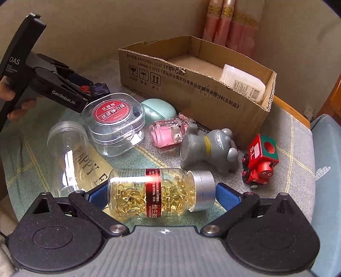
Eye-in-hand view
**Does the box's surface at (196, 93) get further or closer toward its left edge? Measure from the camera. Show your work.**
Normal (right, down, forward): x=-0.57, y=0.58, z=-0.58
Result: further

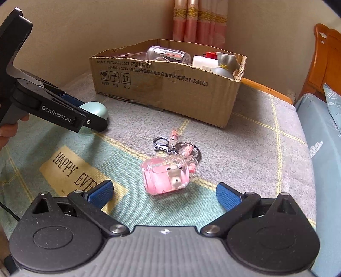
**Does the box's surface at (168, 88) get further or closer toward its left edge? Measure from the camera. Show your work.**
Normal (right, down, forward): x=-0.43, y=0.61, z=-0.67
Result: further

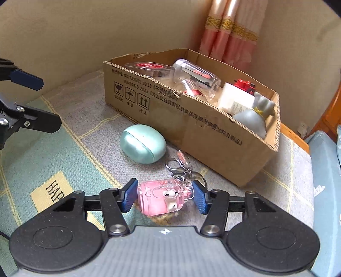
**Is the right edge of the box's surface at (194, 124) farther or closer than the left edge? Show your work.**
Normal (right, down, forward): x=-0.55, y=0.50, z=-0.67
Result: closer

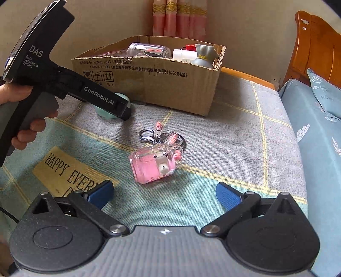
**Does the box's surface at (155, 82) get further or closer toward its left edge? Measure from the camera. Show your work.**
Normal (right, down, forward): x=-0.32, y=0.66, z=-0.68
Result: further

